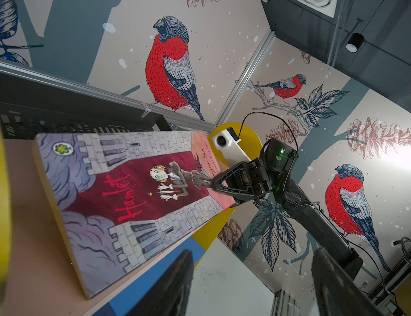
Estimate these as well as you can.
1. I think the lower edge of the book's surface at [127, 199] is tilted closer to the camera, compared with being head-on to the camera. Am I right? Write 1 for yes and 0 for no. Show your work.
Normal (right, down, forward): (0.59, -0.46, -0.66)
Result: 1
